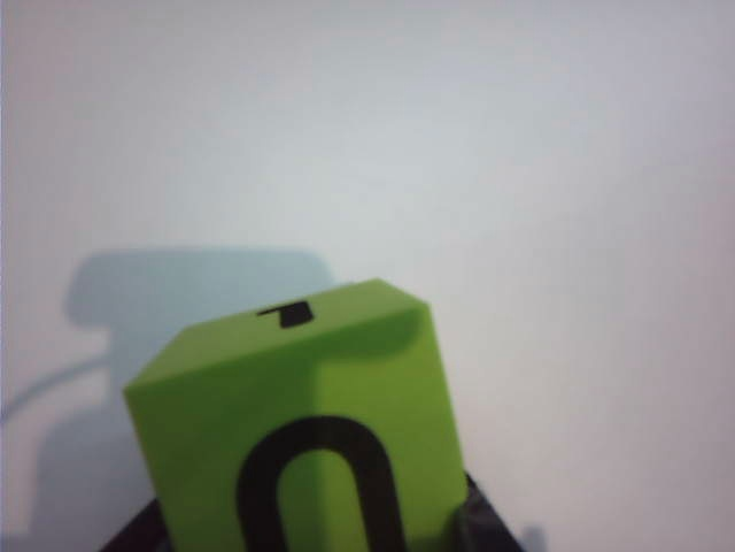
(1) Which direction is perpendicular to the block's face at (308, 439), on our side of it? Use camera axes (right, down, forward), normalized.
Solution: x=0.12, y=0.10, z=-0.99
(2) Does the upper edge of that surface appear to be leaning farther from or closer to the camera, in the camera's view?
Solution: Closer
